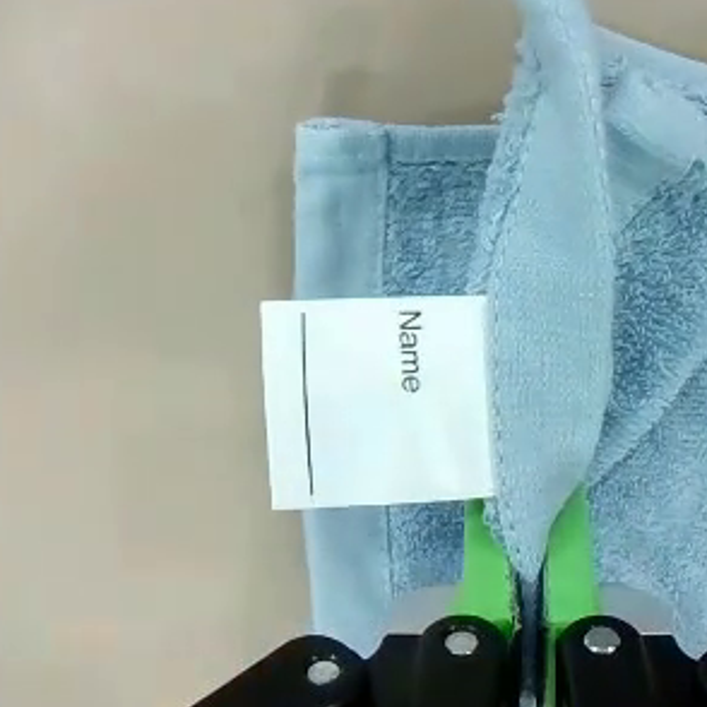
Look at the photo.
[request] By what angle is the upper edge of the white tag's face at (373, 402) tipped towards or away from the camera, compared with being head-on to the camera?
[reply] 6 degrees towards
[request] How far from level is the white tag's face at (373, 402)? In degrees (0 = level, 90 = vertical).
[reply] 17 degrees
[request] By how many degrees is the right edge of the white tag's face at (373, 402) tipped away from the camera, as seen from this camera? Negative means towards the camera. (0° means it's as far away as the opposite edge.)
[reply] 4
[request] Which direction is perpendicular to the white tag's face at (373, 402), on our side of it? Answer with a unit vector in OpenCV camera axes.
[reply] [0.04, 0.04, -1.00]
